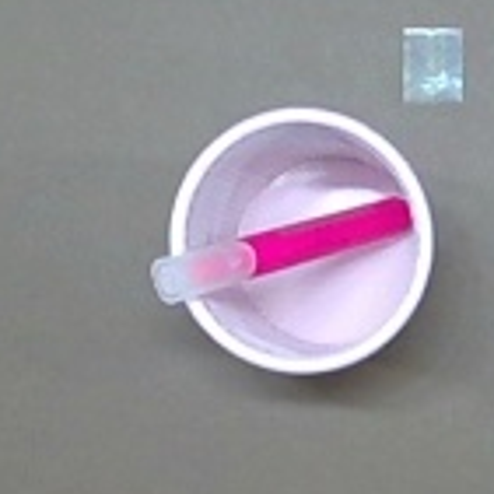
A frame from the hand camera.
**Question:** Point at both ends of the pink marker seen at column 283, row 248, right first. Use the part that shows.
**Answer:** column 411, row 211 and column 154, row 285

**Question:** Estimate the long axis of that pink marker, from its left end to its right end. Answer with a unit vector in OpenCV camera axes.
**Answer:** (0.72, -0.21, 0.66)

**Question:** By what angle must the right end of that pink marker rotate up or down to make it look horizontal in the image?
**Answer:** turn it down by 16 degrees

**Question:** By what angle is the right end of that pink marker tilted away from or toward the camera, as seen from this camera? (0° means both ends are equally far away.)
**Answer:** away by 43 degrees

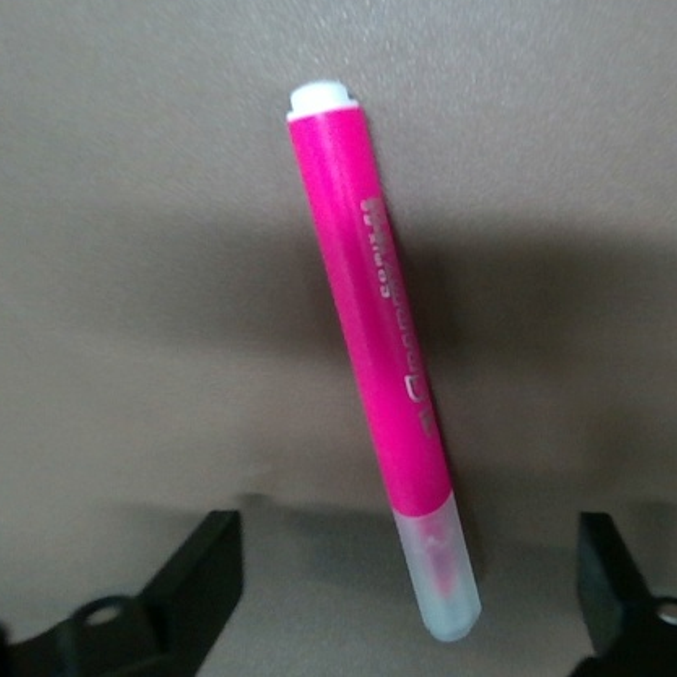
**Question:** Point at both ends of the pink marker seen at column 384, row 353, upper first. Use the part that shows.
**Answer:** column 314, row 81 and column 458, row 639

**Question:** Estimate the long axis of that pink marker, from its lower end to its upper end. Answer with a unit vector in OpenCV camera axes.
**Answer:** (-0.26, -0.93, -0.27)

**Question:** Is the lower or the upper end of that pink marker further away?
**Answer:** lower

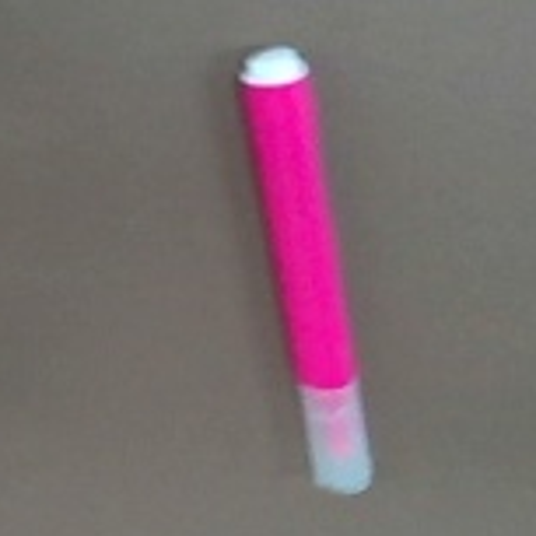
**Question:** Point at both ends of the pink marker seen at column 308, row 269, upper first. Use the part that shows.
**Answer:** column 271, row 48 and column 344, row 493

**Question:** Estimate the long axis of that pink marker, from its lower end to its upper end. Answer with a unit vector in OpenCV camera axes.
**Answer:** (-0.15, -0.87, -0.48)

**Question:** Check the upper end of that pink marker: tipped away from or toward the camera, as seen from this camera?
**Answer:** toward

